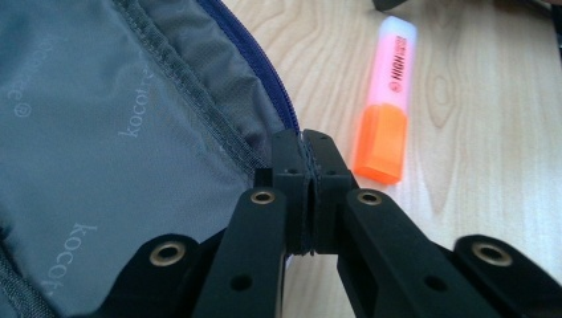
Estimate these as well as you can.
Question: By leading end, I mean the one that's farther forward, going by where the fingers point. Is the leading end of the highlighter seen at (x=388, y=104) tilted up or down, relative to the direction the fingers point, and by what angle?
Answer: Up by 46 degrees

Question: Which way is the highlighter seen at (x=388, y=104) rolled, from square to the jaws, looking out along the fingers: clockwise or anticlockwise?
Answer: Clockwise

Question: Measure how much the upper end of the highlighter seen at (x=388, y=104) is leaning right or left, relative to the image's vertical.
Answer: Right by 9 degrees

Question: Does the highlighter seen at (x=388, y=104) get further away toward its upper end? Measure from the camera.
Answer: Yes

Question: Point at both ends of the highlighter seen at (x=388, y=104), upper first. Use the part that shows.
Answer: (x=401, y=16) and (x=376, y=182)

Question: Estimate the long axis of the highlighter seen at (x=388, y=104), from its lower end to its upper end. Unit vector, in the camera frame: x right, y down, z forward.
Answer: x=0.28, y=-0.86, z=0.43

